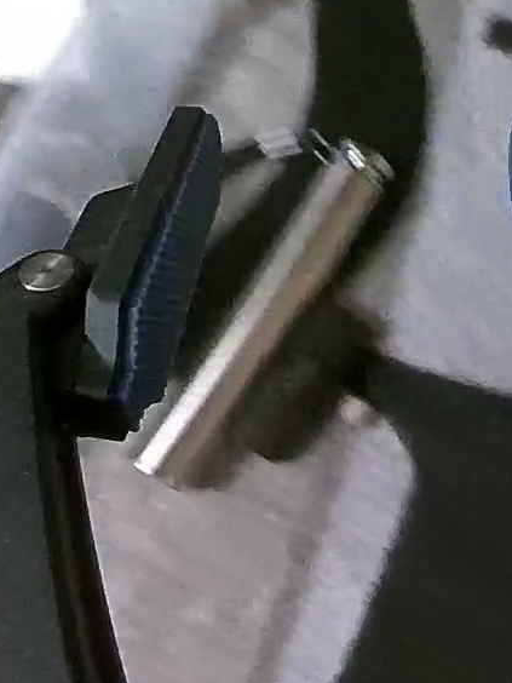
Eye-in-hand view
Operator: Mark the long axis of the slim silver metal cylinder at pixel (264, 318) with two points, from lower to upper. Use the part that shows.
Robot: (153, 478) and (371, 153)
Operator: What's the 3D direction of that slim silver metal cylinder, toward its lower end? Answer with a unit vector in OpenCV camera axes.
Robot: [-0.54, 0.83, -0.11]
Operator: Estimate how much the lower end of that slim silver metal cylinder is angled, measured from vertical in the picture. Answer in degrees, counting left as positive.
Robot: 34
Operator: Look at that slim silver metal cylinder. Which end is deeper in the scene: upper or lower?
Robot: upper
